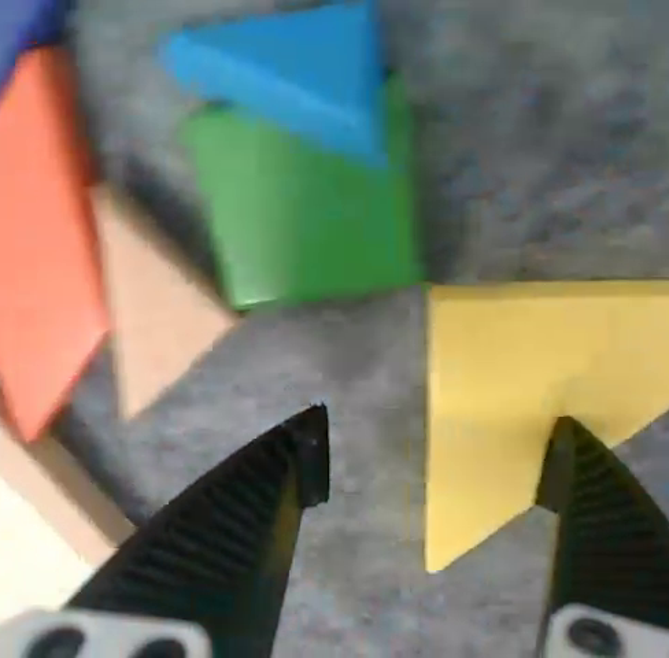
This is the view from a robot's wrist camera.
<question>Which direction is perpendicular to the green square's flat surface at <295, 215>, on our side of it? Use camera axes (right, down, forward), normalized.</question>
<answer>x=-0.10, y=0.43, z=-0.90</answer>
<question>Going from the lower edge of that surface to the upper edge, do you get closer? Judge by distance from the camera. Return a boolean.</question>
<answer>true</answer>
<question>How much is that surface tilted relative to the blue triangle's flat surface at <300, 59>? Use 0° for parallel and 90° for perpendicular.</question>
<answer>29°</answer>
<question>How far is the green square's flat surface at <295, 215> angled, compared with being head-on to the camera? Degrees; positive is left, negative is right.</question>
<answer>10</answer>
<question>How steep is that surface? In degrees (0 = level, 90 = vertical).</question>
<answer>1°</answer>
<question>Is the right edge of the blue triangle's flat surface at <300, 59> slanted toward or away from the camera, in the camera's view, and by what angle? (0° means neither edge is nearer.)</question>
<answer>5° toward</answer>
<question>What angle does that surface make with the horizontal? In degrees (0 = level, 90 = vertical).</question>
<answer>30°</answer>
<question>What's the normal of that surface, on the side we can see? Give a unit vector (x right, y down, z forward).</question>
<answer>x=-0.03, y=-0.05, z=-1.00</answer>
